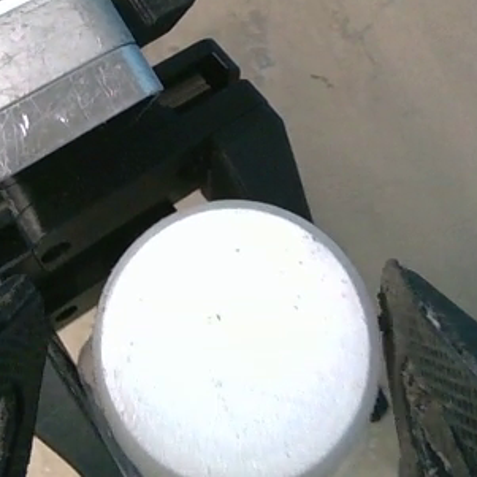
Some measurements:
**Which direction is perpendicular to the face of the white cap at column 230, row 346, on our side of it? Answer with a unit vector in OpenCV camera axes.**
[0.02, -0.31, -0.95]

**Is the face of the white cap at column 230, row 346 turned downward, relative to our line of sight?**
no

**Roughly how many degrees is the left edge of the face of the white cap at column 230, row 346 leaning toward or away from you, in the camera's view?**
0 degrees

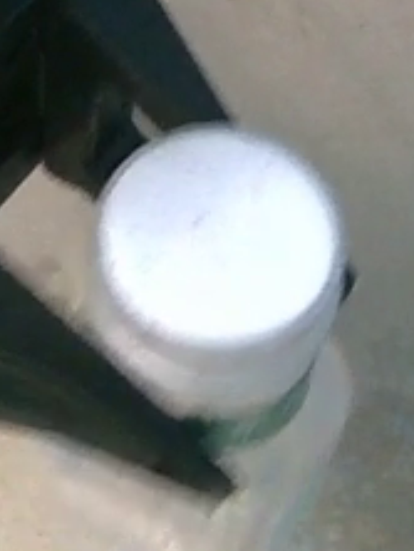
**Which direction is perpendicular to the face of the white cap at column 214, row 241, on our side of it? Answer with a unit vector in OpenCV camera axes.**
[0.09, -0.43, -0.90]

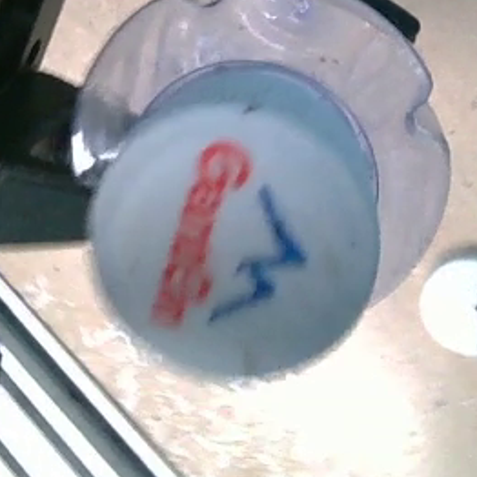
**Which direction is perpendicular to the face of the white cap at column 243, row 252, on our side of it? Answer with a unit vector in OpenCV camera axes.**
[-0.06, 0.38, -0.92]

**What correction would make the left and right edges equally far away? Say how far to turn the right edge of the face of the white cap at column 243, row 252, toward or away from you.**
turn it 4 degrees away from me

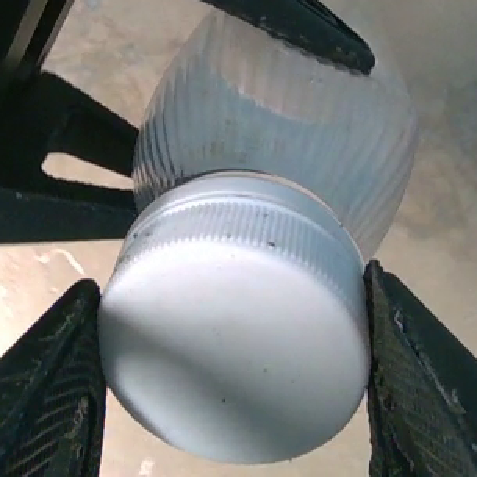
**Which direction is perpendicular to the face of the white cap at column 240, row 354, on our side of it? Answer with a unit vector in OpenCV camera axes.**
[-0.09, 0.48, -0.87]

